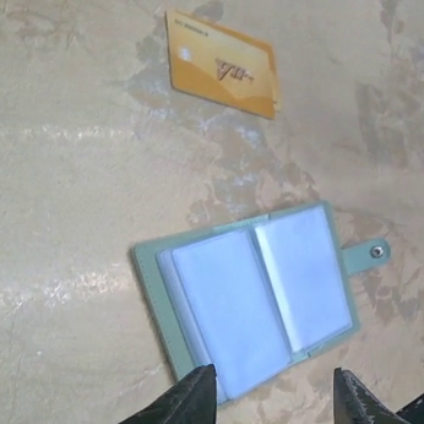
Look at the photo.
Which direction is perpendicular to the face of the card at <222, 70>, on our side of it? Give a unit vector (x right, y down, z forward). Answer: (0.56, -0.27, -0.78)
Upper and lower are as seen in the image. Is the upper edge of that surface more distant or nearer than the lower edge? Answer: More distant.
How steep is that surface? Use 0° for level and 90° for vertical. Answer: 0°.
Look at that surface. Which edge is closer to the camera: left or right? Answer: Left.
